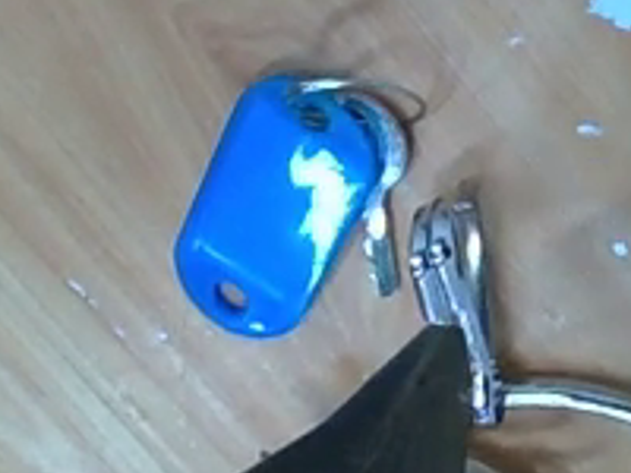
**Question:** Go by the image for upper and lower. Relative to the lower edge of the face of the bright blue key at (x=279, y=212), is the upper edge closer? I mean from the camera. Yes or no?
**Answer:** yes

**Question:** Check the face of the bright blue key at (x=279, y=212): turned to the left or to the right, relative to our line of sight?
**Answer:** left

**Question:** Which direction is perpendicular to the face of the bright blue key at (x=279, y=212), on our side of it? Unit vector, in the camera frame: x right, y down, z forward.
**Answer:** x=-0.48, y=0.49, z=-0.73

